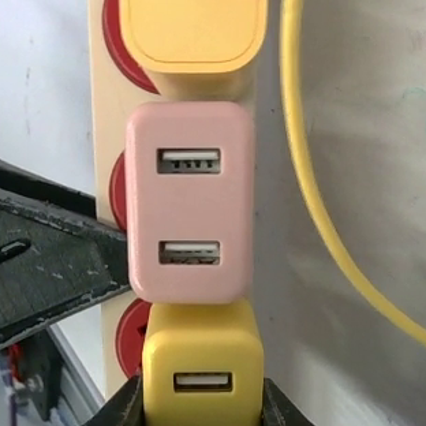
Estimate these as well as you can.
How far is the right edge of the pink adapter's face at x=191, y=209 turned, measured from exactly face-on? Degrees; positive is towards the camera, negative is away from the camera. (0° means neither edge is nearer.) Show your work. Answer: Normal (right, down, forward): [0.00, 0.08, -1.00]
Result: 2
